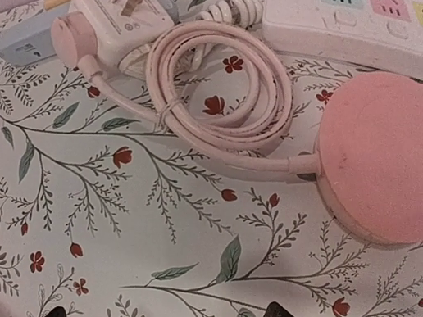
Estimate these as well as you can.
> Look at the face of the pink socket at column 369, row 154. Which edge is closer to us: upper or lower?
Lower
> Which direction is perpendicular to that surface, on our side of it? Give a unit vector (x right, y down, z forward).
(-0.19, -0.35, -0.92)
